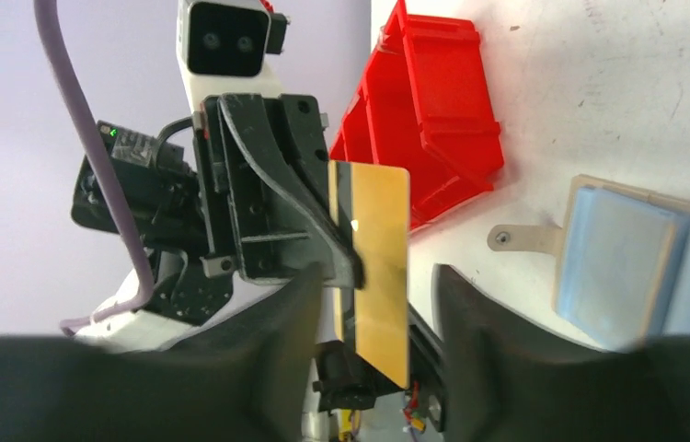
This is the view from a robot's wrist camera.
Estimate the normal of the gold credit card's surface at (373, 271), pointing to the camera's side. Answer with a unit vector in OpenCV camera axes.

x=-0.84, y=0.11, z=-0.53

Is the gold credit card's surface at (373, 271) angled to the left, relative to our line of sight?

yes

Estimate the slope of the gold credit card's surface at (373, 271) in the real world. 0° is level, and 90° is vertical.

21°

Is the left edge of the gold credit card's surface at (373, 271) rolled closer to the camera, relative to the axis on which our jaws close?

no

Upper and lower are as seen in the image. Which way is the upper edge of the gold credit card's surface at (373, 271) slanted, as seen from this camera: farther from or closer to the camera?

closer

